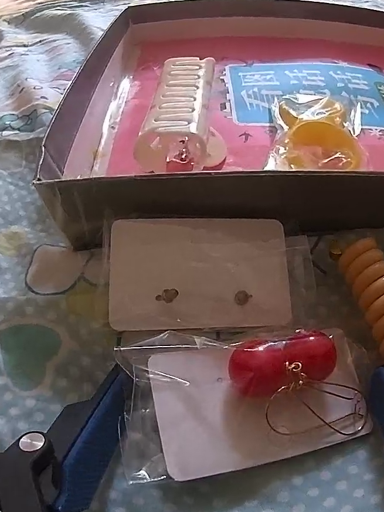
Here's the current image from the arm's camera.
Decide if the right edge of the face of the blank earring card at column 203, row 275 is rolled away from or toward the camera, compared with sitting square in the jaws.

Away from the camera

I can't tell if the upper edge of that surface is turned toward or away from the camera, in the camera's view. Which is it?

Away from the camera

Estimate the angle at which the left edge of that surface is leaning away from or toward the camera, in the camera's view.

Toward the camera by 5 degrees

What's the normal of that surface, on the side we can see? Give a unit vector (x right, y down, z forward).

x=0.06, y=-0.36, z=-0.93

